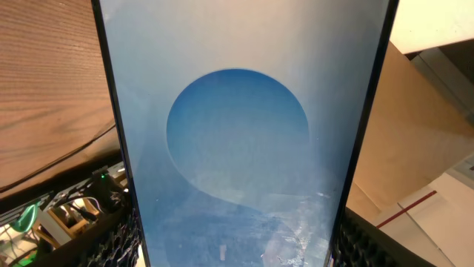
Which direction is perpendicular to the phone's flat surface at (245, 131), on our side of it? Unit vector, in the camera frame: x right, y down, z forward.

[-0.04, 0.35, -0.94]

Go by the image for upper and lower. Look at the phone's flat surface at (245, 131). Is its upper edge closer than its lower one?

Yes

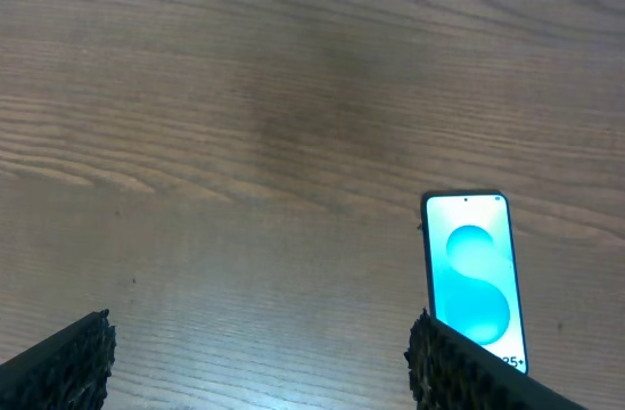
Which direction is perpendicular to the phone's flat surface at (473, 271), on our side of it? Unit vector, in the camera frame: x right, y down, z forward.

[0.10, -0.15, -0.98]

